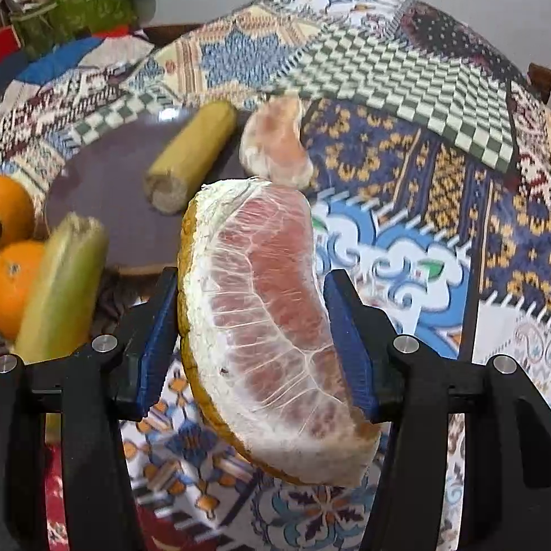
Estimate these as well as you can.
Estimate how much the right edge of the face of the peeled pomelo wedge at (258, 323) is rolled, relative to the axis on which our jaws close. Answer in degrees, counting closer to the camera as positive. -11
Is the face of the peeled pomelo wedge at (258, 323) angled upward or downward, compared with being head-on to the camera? up
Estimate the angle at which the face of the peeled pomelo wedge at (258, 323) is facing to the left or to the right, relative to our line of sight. right by 13 degrees
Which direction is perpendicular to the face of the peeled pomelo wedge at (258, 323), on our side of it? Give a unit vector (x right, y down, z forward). [0.25, -0.48, -0.84]
